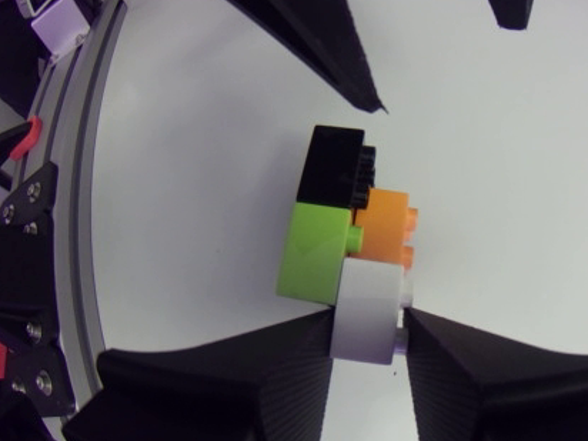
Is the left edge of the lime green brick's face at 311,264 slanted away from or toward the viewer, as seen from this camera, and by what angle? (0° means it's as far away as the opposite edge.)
7° away
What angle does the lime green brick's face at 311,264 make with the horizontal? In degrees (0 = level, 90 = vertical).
11°
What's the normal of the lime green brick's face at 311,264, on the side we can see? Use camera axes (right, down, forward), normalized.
x=-0.18, y=-0.15, z=-0.97
